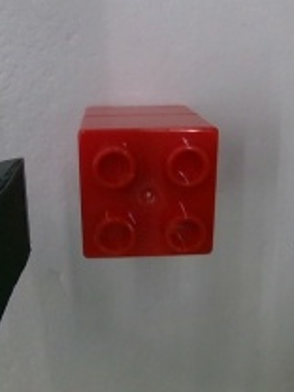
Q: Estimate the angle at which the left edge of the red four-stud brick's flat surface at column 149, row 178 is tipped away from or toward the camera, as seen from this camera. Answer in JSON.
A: {"direction": "toward", "degrees": 6}
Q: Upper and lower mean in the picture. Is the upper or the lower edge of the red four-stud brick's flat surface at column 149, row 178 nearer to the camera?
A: upper
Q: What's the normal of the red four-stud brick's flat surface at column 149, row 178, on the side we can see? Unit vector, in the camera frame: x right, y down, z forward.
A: [0.10, 0.31, -0.95]
